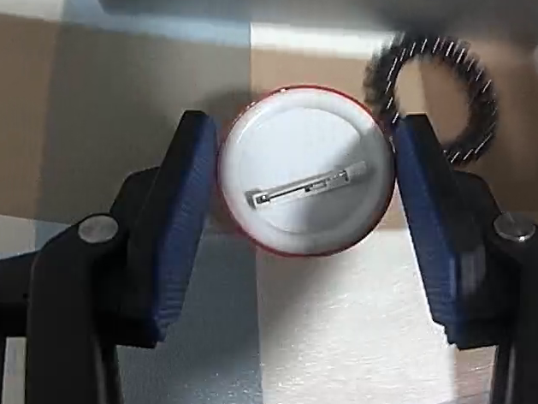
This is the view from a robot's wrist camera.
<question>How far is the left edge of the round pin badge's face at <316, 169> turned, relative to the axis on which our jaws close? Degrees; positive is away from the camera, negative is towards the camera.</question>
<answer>1</answer>
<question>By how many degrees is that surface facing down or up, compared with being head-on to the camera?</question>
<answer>up by 7 deg</answer>
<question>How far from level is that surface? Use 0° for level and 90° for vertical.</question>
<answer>19 deg</answer>
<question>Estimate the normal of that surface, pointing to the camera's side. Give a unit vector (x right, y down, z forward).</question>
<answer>[-0.06, -0.06, -1.00]</answer>
